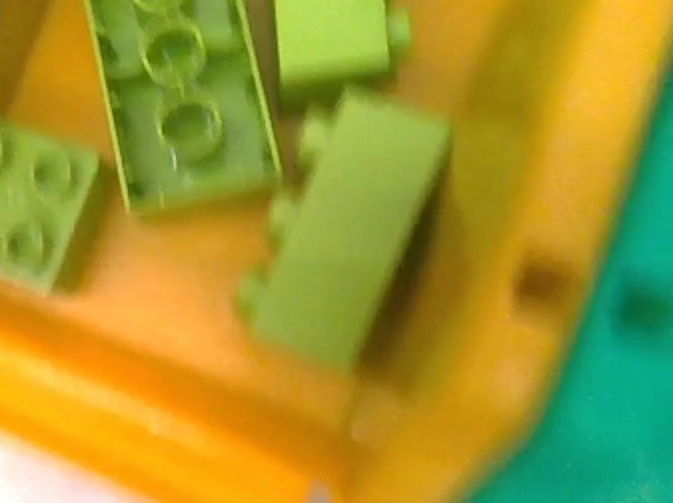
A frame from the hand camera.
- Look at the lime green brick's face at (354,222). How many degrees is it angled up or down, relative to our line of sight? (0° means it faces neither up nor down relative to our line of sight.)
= Up by 9 degrees.
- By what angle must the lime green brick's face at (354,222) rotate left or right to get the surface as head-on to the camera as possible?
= Turn it left by 1 degree.
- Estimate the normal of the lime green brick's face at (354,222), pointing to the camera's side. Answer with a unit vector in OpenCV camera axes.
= x=0.00, y=-0.12, z=-0.99
